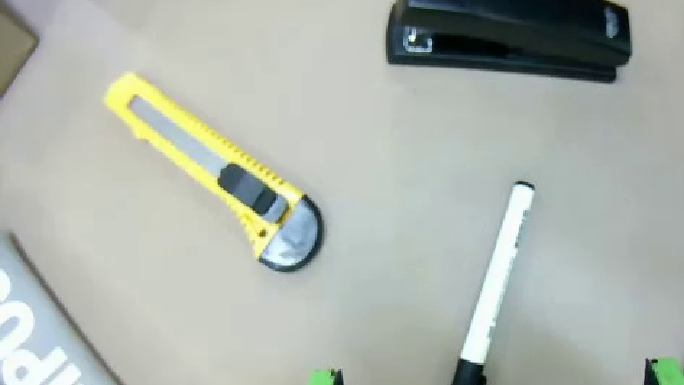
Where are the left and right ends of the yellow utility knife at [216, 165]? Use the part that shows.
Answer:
[115, 80] and [320, 247]
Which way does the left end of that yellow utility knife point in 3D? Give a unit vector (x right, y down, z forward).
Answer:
[-0.78, -0.59, 0.21]
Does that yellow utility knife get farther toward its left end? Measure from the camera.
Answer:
Yes
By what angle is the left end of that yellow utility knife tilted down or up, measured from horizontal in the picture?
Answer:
Up by 39°
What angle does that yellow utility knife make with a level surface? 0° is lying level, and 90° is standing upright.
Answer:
0°
